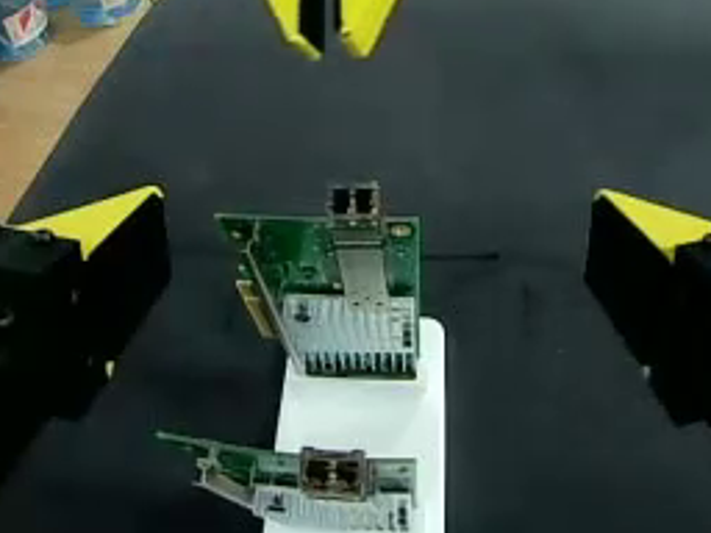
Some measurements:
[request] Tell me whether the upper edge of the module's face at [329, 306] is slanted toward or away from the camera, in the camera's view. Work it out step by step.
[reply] Normal (right, down, forward): (-0.06, 0.83, -0.55)
Result: toward
